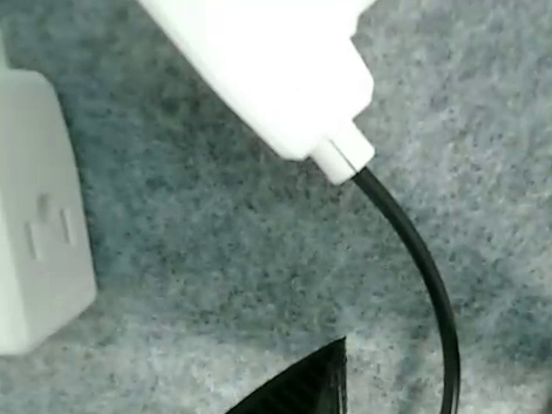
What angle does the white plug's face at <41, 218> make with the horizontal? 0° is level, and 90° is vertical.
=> 88°
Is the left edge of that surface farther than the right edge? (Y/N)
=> N
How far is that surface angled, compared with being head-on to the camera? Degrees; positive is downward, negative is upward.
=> -3
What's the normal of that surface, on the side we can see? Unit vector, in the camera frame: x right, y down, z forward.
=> (0.98, -0.02, -0.20)
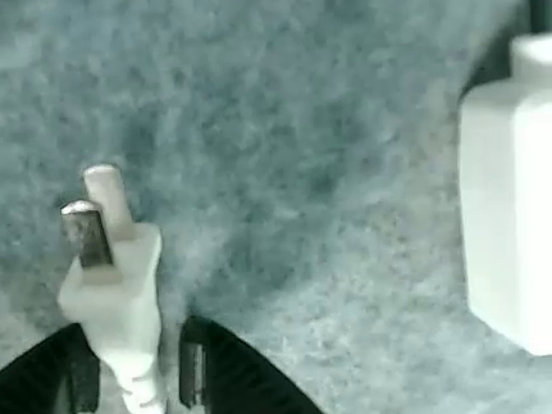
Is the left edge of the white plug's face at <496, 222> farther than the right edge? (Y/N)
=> Y
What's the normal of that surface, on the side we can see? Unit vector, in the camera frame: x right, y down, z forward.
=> (-0.86, 0.33, -0.39)
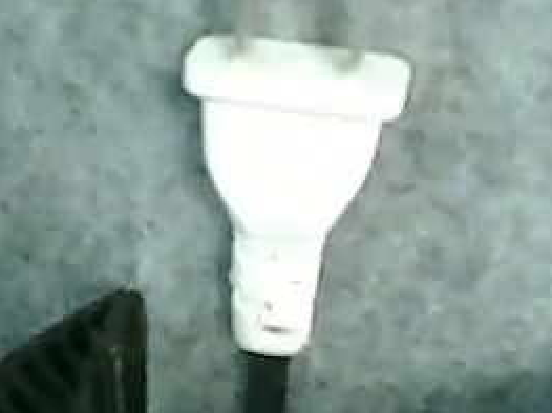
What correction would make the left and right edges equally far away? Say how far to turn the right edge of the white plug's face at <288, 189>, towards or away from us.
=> turn it away from us by 6°
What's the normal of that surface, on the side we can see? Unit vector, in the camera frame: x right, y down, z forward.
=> (-0.11, 0.37, -0.92)
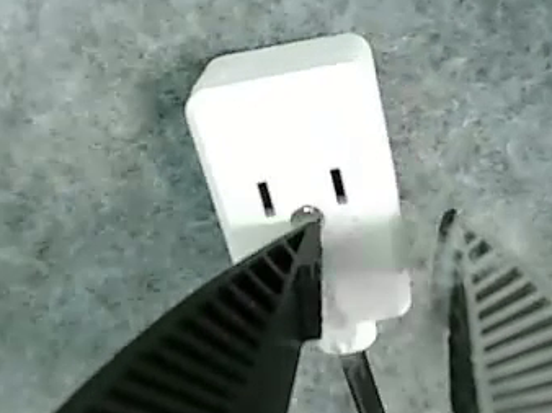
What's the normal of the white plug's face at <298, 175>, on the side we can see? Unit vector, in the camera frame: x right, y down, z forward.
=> (-0.08, 0.53, -0.84)
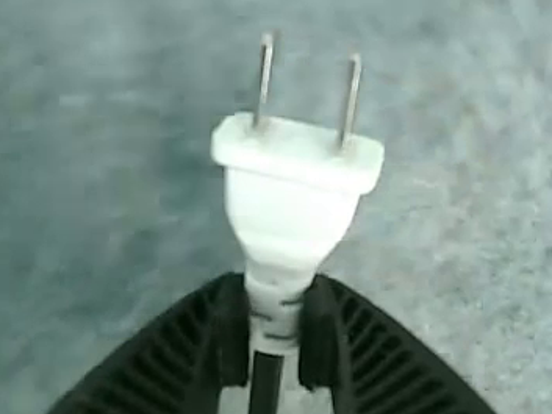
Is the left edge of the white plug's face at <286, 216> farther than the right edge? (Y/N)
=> Y
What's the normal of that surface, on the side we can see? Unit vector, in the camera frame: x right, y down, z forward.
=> (-0.22, 0.56, -0.80)
